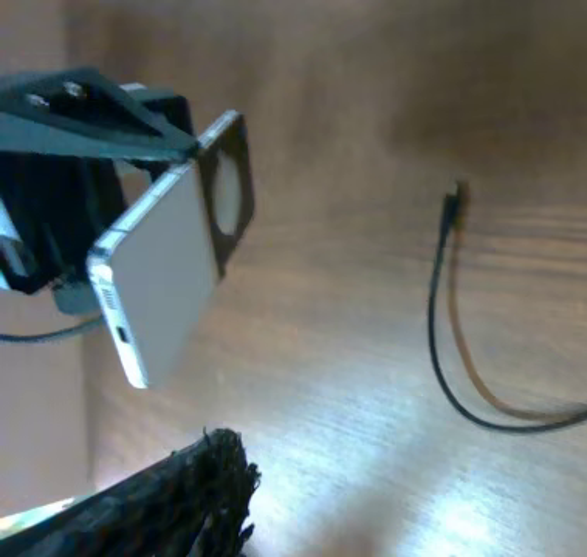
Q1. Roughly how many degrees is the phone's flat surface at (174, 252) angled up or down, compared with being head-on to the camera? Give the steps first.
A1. Normal (right, down, forward): [0.96, 0.05, -0.26]
Result: 6° down

